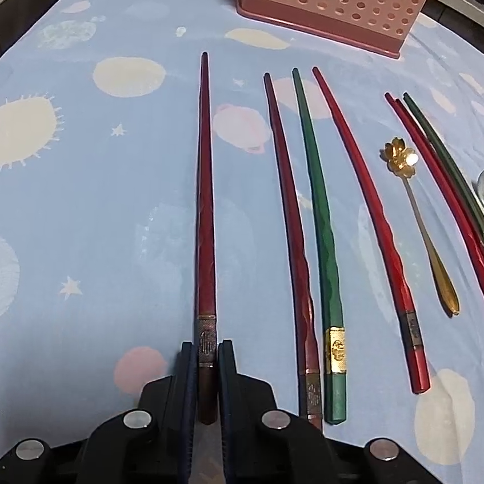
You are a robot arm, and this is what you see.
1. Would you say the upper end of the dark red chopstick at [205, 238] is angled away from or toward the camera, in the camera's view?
Away
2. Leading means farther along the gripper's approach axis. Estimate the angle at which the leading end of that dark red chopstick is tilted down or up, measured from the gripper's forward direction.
46 degrees up
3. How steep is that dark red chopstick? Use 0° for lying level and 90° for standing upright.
1 degree
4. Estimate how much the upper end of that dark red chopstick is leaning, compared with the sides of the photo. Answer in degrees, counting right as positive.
-1
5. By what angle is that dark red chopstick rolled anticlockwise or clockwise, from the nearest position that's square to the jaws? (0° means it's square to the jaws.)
1 degree anticlockwise
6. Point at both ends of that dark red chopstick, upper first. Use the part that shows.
[203, 52] and [207, 424]
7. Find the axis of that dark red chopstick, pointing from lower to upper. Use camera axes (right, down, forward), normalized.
x=-0.06, y=-0.85, z=0.52
